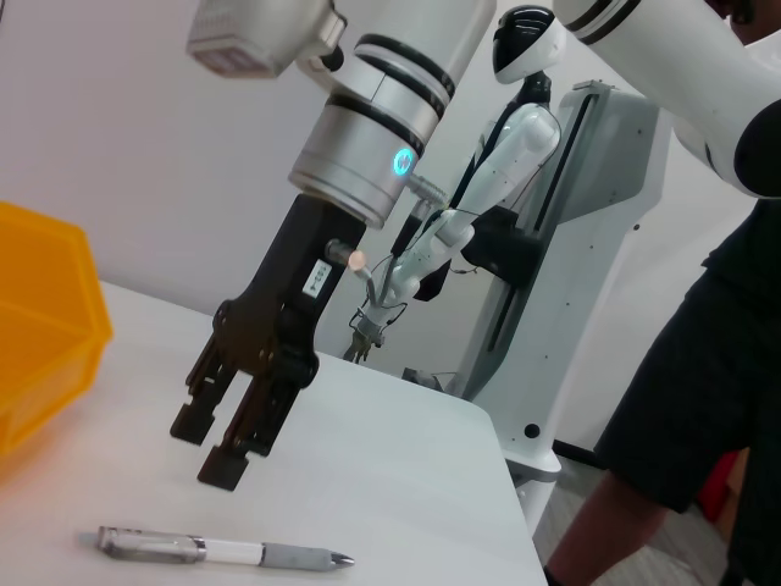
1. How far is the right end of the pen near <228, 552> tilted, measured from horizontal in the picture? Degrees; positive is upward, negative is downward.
-4
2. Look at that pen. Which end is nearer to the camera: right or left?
Left.
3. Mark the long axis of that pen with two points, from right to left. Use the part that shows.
<353, 561> and <96, 543>
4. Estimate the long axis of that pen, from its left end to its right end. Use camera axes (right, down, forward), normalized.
x=0.90, y=0.20, z=0.38
